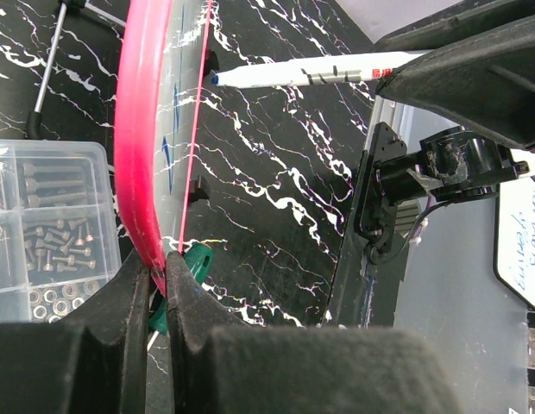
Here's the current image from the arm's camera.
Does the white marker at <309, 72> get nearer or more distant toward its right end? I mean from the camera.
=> more distant
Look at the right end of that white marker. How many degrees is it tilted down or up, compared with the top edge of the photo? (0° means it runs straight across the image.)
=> 6 degrees up
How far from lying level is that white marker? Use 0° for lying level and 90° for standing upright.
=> 27 degrees
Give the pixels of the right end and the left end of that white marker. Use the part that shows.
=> <427, 60> and <211, 81>
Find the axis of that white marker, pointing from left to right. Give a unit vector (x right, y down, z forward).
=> [0.94, -0.12, 0.32]
